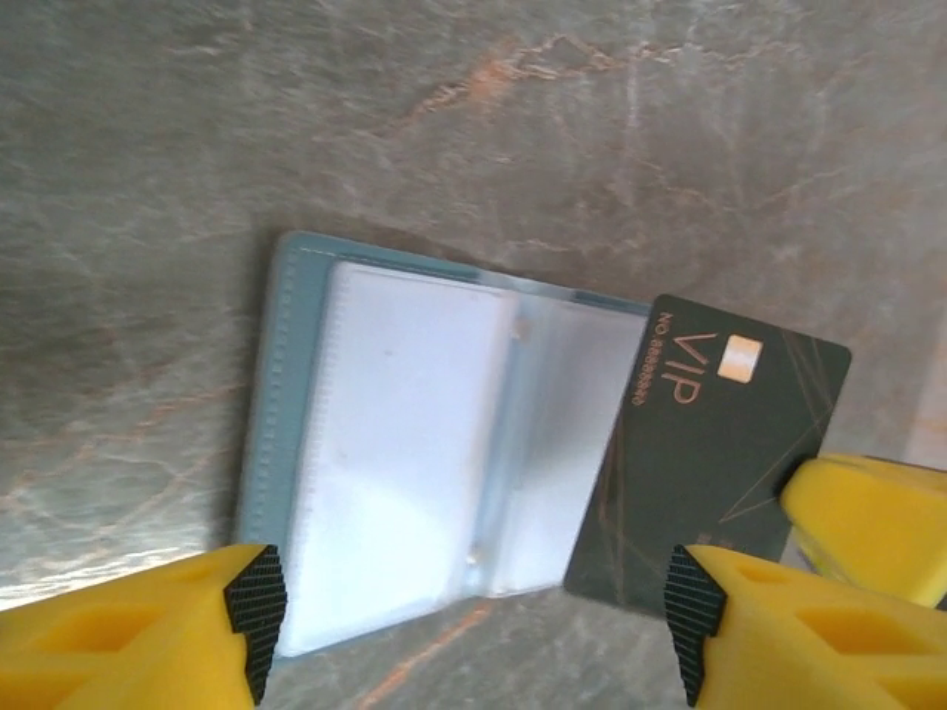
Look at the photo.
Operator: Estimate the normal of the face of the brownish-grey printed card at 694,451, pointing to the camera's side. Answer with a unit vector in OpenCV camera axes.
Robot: x=-0.01, y=0.11, z=-0.99
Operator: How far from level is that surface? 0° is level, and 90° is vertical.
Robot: 41°
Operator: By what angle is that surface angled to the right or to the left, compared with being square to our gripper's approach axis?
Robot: 0°
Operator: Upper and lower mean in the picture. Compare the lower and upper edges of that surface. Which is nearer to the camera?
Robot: Upper
